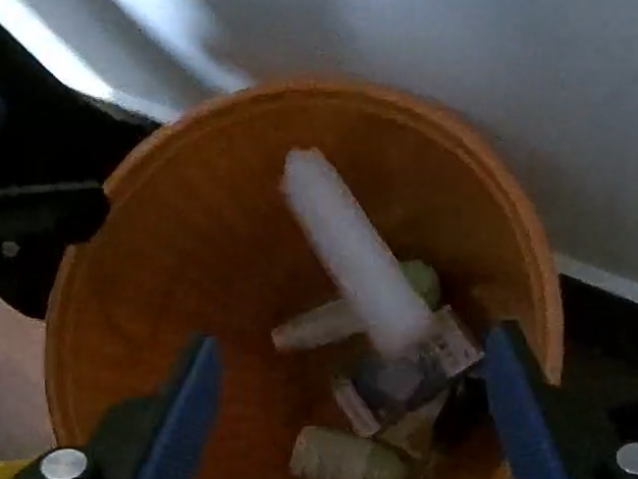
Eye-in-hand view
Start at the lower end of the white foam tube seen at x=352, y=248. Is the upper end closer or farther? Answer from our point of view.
Farther.
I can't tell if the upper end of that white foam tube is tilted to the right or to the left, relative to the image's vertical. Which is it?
To the left.
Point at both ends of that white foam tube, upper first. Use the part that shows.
x=292, y=150 and x=413, y=345
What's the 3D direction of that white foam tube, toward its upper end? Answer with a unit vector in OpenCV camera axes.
(-0.49, -0.81, 0.33)
